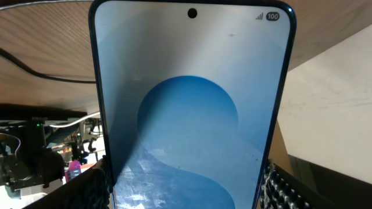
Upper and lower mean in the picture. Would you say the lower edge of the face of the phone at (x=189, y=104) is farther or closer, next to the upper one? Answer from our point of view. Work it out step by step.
Normal (right, down, forward): x=-0.02, y=0.33, z=-0.94
Result: farther
